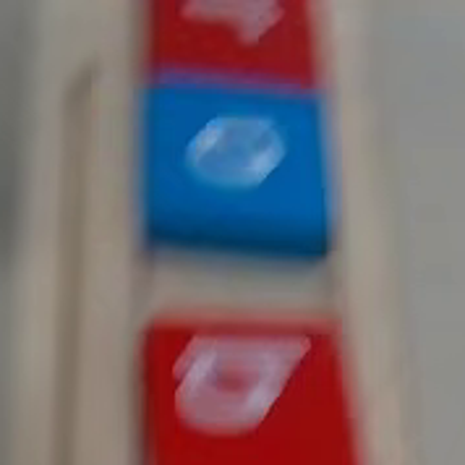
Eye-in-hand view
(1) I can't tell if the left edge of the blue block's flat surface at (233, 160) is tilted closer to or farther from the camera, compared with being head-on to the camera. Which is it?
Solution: closer
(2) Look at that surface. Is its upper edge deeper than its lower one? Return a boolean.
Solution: true
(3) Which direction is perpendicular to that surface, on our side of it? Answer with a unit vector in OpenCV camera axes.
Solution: x=0.13, y=-0.66, z=-0.74
